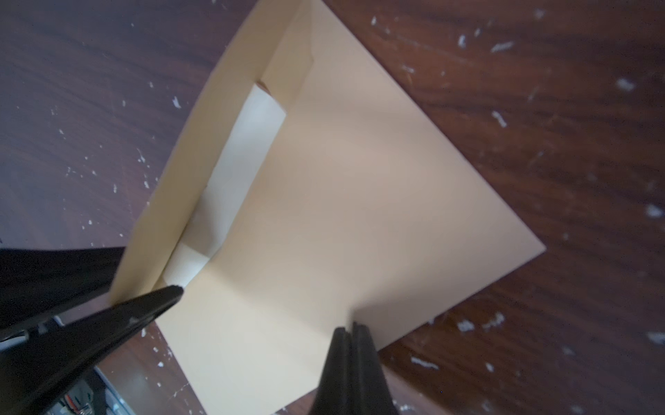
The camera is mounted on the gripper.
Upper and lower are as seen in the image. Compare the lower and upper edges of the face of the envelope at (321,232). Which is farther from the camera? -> Lower
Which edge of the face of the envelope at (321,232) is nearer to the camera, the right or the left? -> Right
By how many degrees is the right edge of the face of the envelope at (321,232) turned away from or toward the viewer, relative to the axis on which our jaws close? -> Toward by 22°
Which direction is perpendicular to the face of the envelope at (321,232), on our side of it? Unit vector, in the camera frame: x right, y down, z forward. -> x=-0.38, y=0.15, z=-0.91
